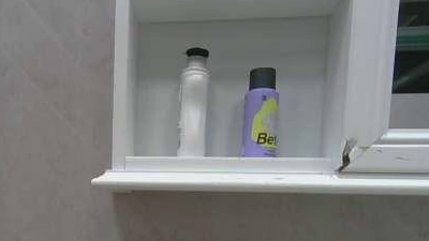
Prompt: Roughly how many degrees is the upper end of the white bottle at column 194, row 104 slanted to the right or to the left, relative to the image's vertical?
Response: right by 4°

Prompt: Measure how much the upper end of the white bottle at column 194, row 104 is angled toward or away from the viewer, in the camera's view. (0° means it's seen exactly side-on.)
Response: away by 14°

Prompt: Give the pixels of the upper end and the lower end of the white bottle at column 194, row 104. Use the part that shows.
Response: column 197, row 47 and column 190, row 157

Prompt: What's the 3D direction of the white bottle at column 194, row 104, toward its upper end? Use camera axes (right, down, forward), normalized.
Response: (0.04, -0.98, 0.20)

